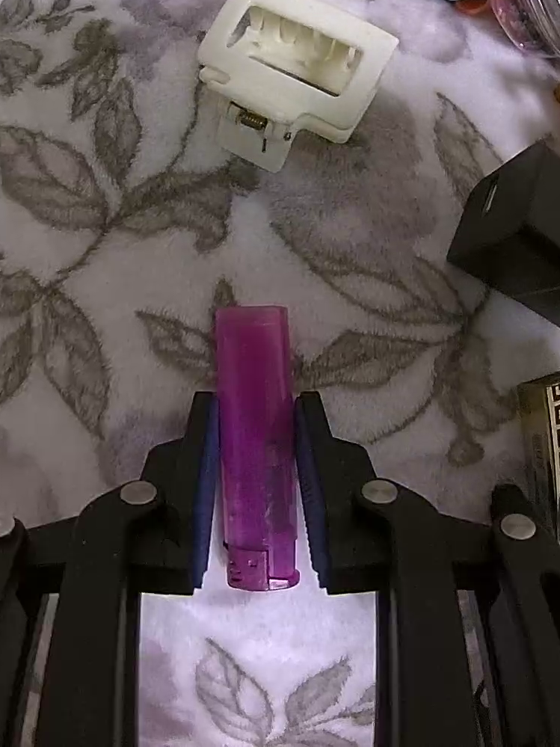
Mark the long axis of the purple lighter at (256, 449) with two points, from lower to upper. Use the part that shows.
(263, 590) and (248, 305)
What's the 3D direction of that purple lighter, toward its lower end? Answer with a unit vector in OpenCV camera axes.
[0.05, 1.00, 0.06]
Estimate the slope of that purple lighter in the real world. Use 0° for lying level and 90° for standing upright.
2 degrees
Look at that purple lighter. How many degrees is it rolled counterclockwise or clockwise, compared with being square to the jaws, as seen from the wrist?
3 degrees CCW
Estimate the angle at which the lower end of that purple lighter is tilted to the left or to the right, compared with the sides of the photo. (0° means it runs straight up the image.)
3 degrees right
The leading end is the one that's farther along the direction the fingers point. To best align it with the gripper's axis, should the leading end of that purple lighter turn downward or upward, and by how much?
turn it 67 degrees down
